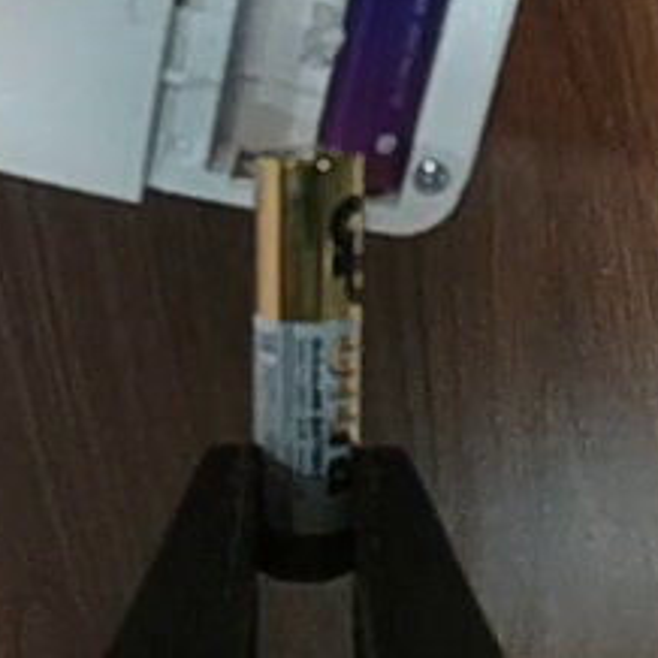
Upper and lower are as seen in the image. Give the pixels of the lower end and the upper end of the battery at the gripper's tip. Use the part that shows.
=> (307,578) and (314,155)
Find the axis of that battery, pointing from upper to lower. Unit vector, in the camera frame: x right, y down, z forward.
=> [-0.01, 0.98, 0.18]
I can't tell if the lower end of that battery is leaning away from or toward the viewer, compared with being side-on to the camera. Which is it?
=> Away.
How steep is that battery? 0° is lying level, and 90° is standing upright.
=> 8 degrees.
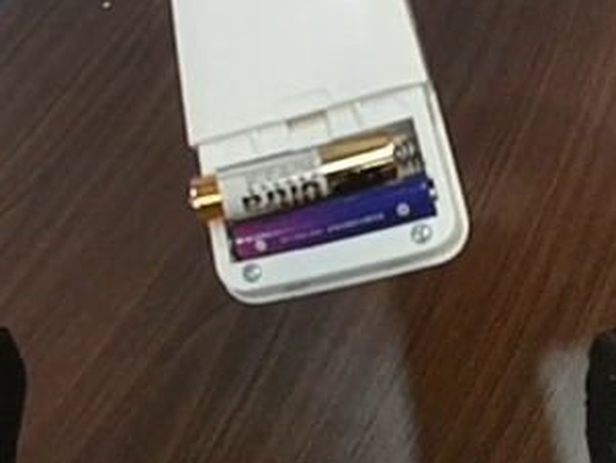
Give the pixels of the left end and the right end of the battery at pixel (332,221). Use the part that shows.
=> (230,245) and (434,194)
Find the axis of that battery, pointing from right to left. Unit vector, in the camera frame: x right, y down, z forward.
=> [-0.94, 0.23, 0.25]
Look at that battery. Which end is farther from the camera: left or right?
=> Left.
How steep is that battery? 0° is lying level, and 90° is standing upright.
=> 0 degrees.
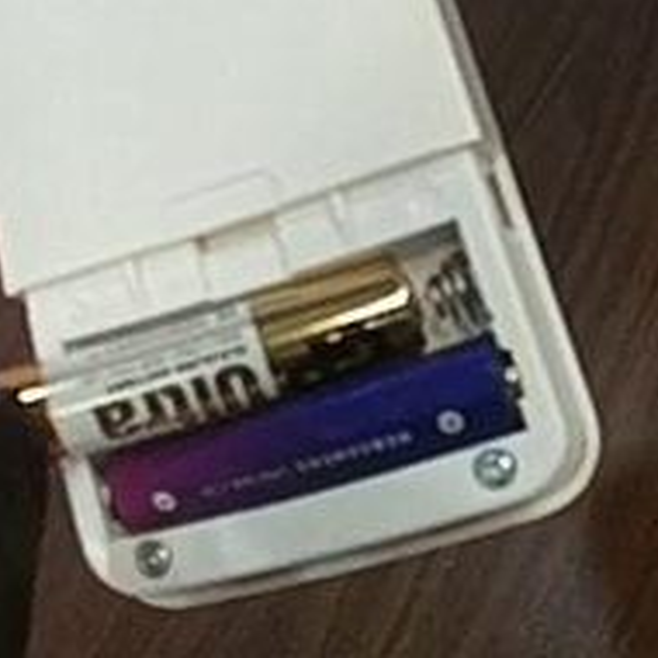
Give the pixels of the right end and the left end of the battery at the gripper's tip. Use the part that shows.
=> (516,376) and (107,500)
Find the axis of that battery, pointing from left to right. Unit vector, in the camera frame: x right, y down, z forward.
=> [0.90, -0.32, -0.29]
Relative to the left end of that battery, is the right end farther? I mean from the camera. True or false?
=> False.
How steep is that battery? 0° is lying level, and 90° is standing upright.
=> 3 degrees.
